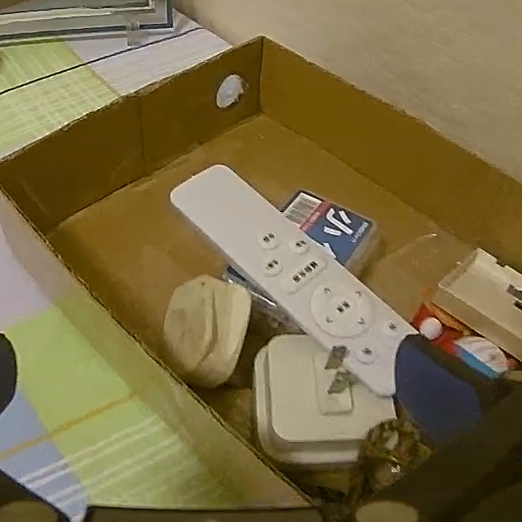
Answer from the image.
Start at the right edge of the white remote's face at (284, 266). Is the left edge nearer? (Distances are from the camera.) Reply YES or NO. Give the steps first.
Normal (right, down, forward): (0.14, -0.56, -0.82)
Result: YES
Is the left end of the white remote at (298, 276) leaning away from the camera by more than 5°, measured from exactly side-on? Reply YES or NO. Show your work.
Ends: left (187, 174); right (408, 376)
Axis, right to left (right, down, forward): (-0.70, -0.64, 0.32)
Result: YES
